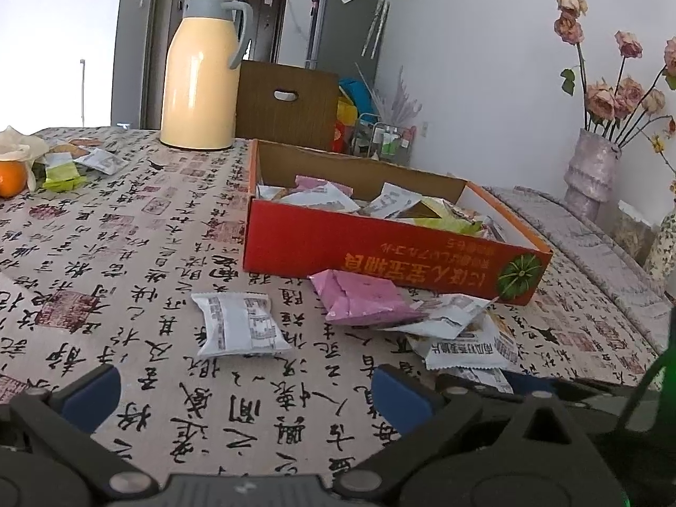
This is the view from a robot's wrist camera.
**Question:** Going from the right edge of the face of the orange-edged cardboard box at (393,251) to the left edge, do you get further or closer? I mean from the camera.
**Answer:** Closer

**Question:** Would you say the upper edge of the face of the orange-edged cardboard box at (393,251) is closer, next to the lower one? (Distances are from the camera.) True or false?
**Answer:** True

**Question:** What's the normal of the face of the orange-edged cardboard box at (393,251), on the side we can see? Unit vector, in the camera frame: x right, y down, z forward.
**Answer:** x=0.15, y=0.53, z=-0.83

